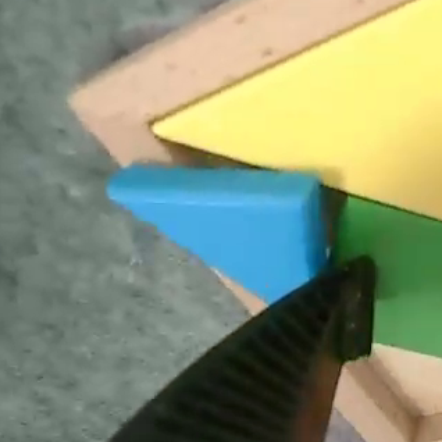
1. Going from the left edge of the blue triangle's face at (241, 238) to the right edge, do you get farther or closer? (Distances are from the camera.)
closer
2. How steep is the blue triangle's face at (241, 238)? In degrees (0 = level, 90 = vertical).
13 degrees
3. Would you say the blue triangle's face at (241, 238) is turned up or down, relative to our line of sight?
down
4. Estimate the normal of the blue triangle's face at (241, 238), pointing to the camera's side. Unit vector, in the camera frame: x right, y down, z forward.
x=-0.26, y=0.80, z=-0.54
